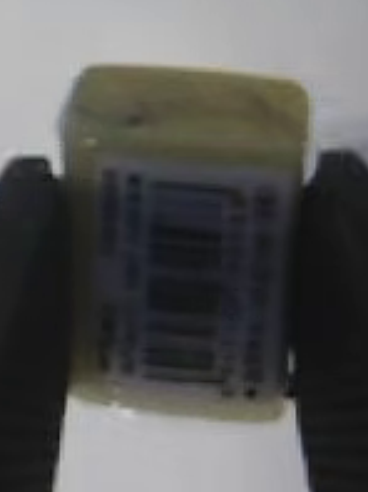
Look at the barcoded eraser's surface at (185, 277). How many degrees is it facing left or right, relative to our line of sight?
Left by 5°.
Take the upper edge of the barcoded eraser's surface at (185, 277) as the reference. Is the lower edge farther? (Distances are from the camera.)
Yep.
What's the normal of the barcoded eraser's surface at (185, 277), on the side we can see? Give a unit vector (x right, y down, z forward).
(-0.08, 0.51, -0.86)
